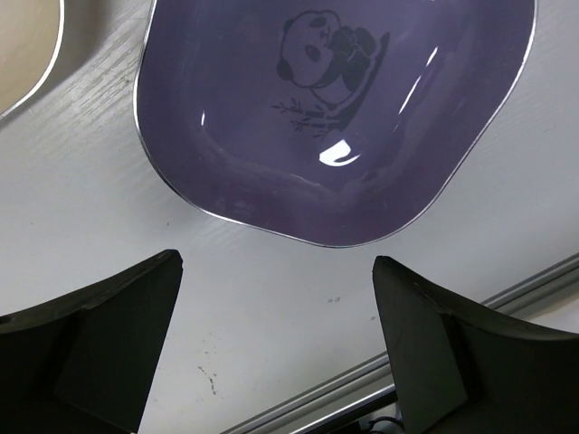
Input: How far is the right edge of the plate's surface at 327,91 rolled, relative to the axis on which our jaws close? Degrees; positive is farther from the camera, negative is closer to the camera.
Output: 10
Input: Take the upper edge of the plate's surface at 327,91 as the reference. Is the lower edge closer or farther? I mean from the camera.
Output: Farther.
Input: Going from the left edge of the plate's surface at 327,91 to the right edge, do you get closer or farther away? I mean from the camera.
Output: Farther away.
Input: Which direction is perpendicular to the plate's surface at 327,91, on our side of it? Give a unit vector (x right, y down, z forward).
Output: [0.16, 0.52, -0.84]
